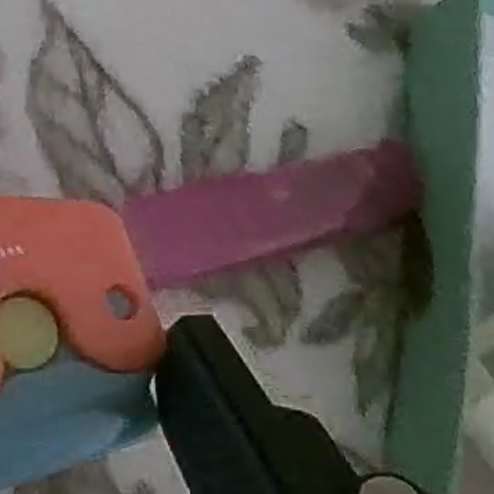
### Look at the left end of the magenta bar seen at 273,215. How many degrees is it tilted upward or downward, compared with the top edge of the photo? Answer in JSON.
{"direction": "down", "degrees": 15}

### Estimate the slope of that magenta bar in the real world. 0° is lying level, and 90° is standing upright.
0 degrees.

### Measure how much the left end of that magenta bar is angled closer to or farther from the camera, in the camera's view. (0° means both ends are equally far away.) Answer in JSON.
{"direction": "closer", "degrees": 36}

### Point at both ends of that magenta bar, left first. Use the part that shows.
127,251 and 417,174

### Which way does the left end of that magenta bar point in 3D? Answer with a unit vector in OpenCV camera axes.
[-0.82, 0.21, -0.53]

